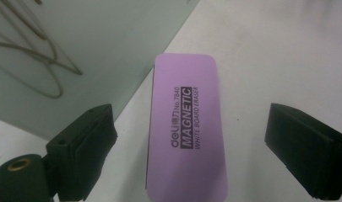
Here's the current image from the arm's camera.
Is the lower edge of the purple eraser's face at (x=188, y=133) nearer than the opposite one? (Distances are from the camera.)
Yep
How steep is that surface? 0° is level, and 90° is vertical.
0°
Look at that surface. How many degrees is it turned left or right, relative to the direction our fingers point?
Right by 3°
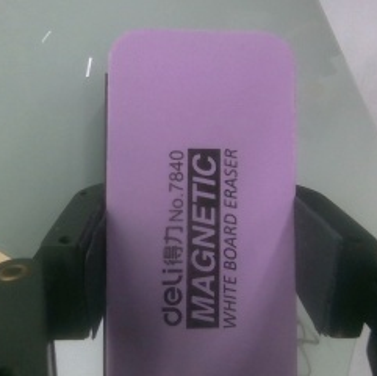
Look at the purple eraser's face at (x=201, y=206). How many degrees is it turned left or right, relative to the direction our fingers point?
Right by 4°
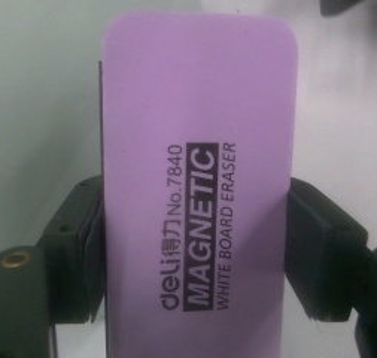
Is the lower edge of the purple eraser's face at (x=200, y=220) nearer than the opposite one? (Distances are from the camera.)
Nope
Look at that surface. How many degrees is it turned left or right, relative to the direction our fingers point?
Right by 1°
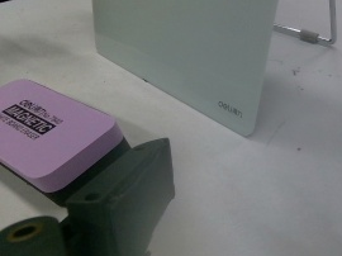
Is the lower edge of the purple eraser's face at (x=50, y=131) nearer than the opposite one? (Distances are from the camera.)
Yep
